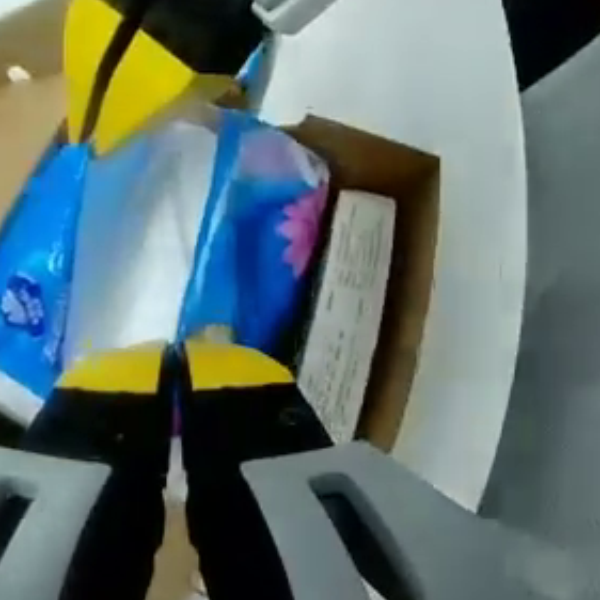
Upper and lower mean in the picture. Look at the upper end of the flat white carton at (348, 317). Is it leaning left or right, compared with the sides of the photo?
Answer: right
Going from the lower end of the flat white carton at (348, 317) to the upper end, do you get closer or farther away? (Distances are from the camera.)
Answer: farther away
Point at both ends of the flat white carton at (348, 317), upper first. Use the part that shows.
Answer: (366, 191) and (319, 440)
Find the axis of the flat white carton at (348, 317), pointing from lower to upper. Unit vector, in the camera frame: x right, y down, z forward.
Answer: (0.19, -0.94, 0.28)
